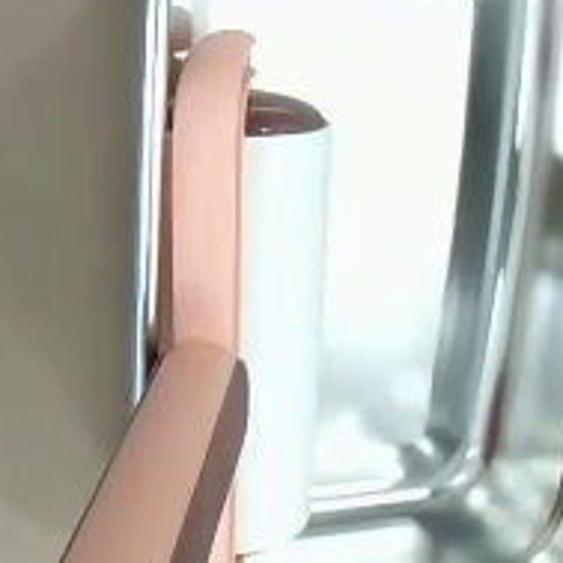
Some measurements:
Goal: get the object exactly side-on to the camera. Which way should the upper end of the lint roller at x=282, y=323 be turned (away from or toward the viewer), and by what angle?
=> turn it away from the viewer by 22 degrees
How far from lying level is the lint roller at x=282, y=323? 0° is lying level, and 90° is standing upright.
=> 0 degrees
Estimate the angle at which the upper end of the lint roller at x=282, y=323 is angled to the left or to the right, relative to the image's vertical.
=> right by 2 degrees
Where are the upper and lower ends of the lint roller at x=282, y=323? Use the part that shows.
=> x=288, y=91 and x=271, y=554
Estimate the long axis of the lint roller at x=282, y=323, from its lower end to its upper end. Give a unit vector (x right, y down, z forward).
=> (0.03, -0.95, -0.32)
